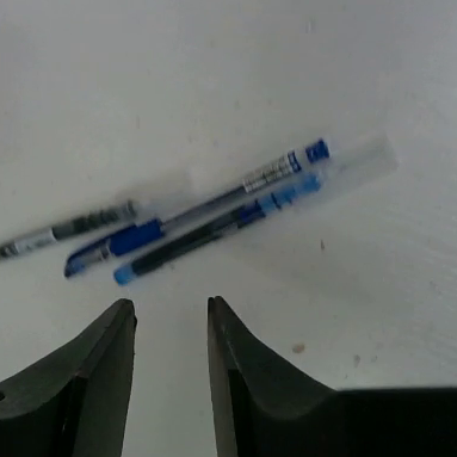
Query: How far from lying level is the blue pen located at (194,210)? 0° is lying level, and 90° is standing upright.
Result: 3 degrees
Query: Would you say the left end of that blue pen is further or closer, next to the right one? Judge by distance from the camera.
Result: Further
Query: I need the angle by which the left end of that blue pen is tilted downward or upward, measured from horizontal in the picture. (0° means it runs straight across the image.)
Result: 24 degrees down
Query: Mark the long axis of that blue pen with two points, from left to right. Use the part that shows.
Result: (62,270) and (329,149)
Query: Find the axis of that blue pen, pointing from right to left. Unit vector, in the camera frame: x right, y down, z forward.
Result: (-0.87, 0.37, 0.33)
